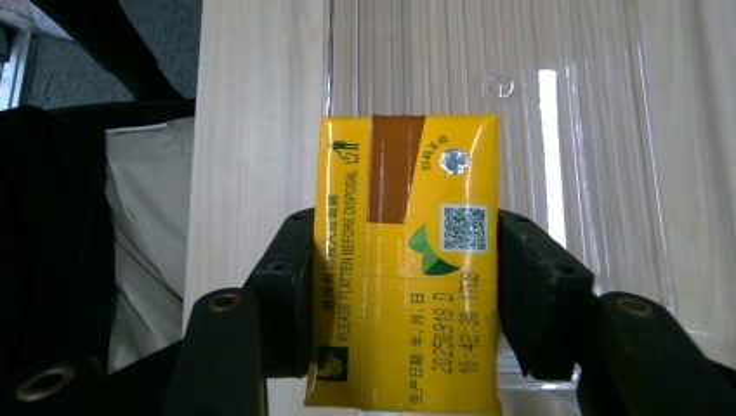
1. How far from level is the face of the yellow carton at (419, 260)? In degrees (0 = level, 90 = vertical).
6 deg.
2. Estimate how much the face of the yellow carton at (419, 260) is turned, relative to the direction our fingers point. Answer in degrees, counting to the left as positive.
4
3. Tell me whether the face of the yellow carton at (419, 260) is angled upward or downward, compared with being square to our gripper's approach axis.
Up.
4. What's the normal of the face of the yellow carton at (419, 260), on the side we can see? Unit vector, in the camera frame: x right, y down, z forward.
x=-0.06, y=-0.06, z=-1.00
